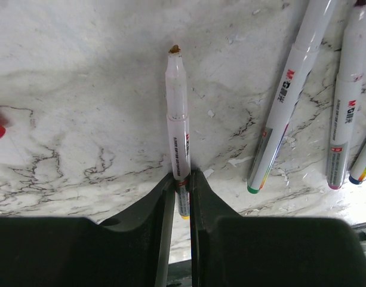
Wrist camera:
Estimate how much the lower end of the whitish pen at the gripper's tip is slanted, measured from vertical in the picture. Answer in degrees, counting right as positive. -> 4
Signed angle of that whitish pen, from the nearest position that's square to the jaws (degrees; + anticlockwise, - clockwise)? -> 1
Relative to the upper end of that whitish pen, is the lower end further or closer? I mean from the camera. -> further
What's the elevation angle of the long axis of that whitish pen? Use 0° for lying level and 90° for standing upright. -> 4 deg
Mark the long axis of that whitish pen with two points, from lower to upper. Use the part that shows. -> <184, 219> and <173, 45>
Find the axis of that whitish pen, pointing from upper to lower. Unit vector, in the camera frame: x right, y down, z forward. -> [0.04, 0.72, 0.69]
